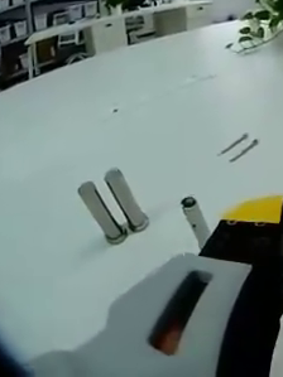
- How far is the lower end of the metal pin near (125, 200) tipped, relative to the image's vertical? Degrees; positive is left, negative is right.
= -29
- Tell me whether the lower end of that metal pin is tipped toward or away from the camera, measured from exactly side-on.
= away from the camera
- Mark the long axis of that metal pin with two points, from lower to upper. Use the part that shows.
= (143, 230) and (110, 169)
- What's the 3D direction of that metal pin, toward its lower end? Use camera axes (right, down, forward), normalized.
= [0.33, 0.73, 0.60]
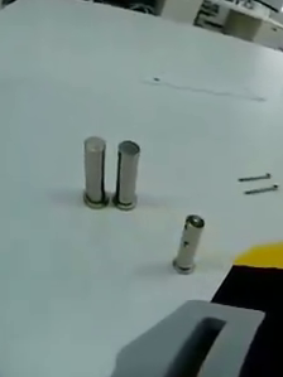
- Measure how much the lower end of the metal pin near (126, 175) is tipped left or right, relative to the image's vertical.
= left by 5°
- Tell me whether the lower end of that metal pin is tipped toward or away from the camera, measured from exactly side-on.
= away from the camera
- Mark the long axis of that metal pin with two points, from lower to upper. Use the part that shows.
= (124, 210) and (131, 141)
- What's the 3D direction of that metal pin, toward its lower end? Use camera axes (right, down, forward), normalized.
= [-0.12, 0.71, 0.70]
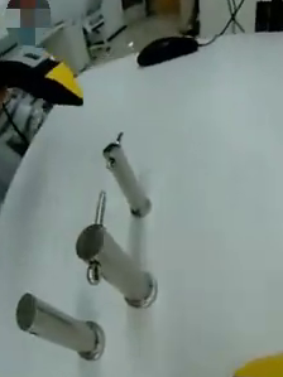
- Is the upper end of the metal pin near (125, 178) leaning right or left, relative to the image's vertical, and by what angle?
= left by 27°
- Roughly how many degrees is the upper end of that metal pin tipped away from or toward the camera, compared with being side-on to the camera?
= toward the camera by 39°
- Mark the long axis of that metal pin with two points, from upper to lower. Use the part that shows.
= (108, 140) and (145, 214)
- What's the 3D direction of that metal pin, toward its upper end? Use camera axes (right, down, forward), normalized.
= [-0.35, -0.66, -0.66]
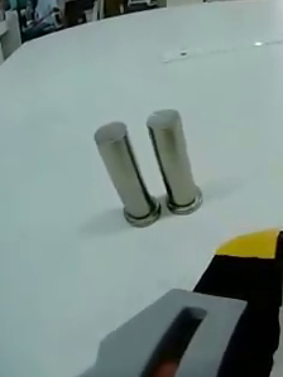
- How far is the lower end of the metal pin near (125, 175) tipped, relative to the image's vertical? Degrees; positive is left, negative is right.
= -22
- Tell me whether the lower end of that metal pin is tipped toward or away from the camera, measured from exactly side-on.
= away from the camera
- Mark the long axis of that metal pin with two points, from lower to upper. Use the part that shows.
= (148, 225) and (107, 124)
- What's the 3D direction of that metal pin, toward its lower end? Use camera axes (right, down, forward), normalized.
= [0.28, 0.69, 0.67]
